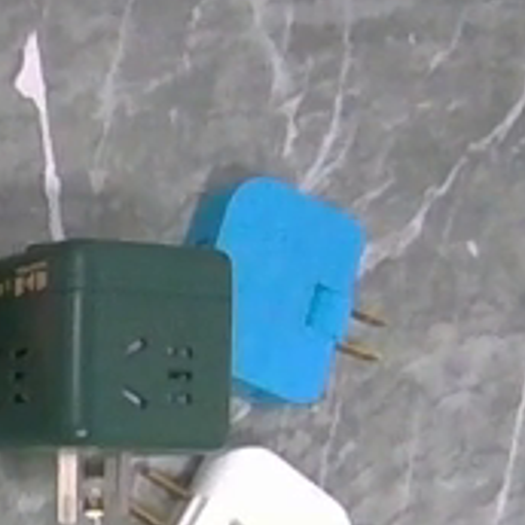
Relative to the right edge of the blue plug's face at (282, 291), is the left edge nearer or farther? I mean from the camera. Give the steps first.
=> Normal (right, down, forward): [0.68, -0.13, -0.72]
Result: nearer
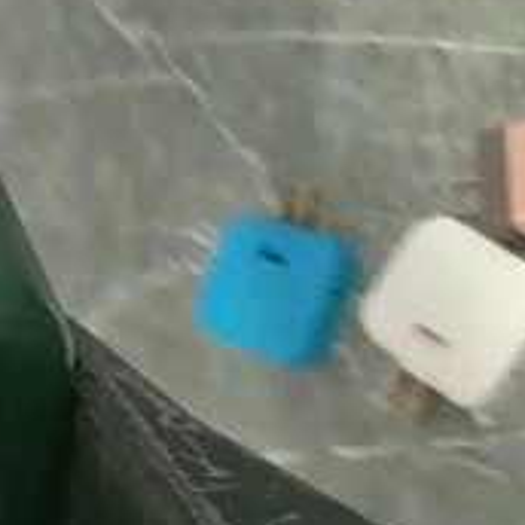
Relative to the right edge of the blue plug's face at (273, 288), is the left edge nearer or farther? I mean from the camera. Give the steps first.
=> Normal (right, down, forward): [-0.58, -0.30, -0.75]
Result: farther
